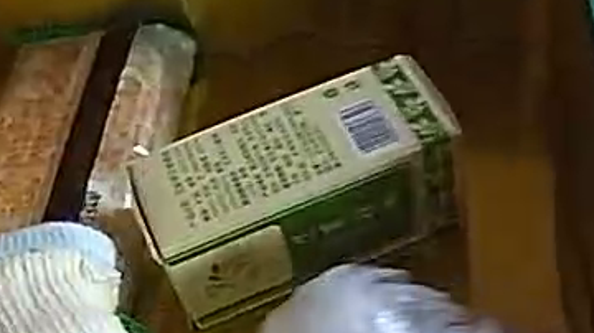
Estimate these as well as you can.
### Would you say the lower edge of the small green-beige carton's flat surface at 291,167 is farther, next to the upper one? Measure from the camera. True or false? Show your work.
Normal (right, down, forward): [-0.16, -0.64, -0.75]
Result: false

